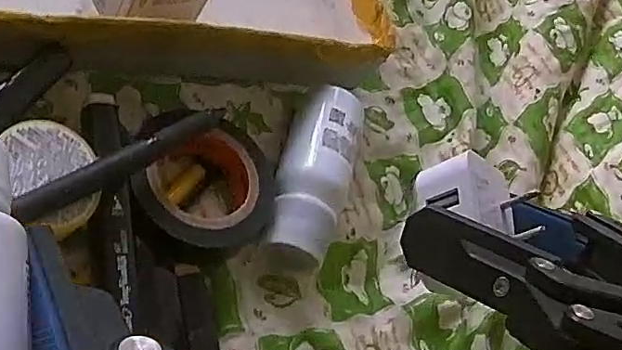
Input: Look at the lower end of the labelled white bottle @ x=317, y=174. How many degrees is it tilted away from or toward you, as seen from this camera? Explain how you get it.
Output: Ends: lower x=292, y=260; upper x=336, y=86
Axis, upper to lower (right, down, forward): (-0.22, 0.85, -0.48)
Result: 30 degrees toward me
